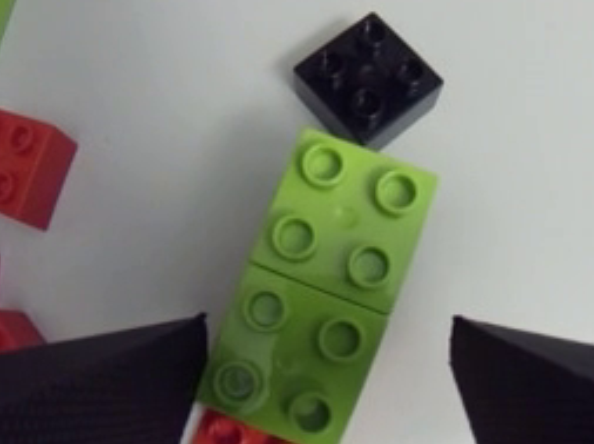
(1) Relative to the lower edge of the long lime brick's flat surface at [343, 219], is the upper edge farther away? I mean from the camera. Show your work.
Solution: Normal (right, down, forward): [-0.10, -0.17, -0.98]
Result: Yes.
